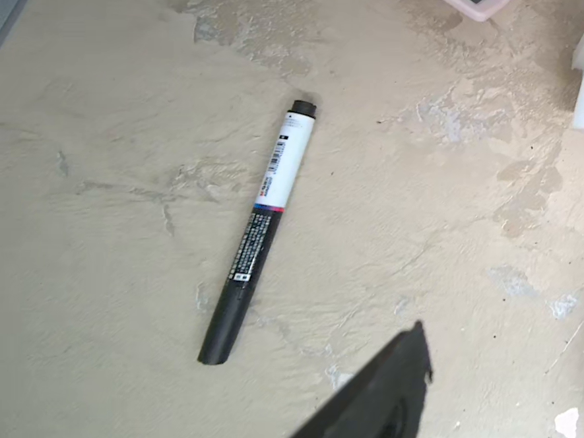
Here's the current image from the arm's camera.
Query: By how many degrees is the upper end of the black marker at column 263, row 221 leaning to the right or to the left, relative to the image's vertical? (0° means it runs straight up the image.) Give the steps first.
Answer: Ends: upper column 307, row 100; lower column 210, row 365
Result: to the right by 20 degrees
